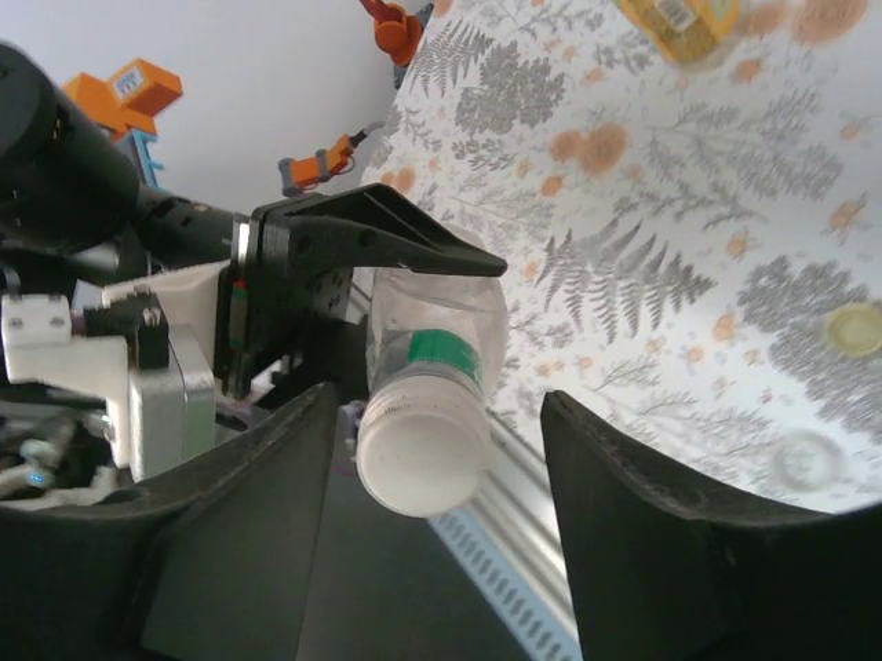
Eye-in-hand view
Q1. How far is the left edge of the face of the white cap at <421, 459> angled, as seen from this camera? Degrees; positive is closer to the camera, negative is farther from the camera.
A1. -5

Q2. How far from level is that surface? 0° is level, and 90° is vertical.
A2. 53°

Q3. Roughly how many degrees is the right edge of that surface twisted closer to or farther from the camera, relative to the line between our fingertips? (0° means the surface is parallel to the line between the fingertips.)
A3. 2° closer to the camera

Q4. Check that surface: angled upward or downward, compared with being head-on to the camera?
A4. downward

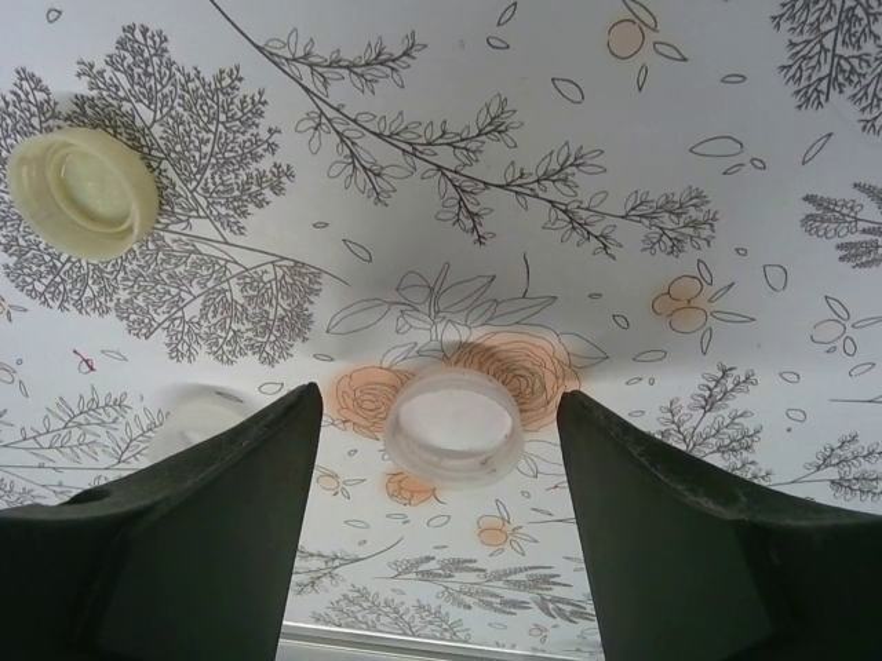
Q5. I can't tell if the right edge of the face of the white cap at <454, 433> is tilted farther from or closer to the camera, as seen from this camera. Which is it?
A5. closer to the camera

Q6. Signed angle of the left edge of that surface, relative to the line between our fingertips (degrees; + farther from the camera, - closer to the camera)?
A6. 11

